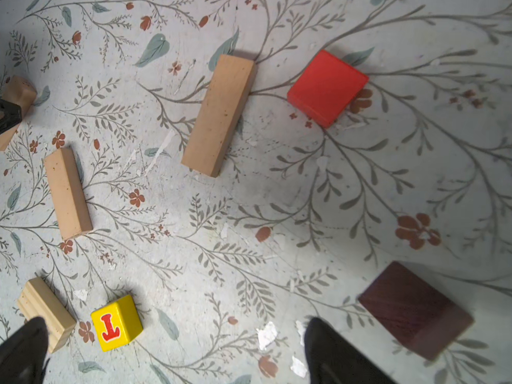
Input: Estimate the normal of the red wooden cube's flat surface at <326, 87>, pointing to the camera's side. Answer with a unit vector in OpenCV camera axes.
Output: x=-0.17, y=0.01, z=-0.98
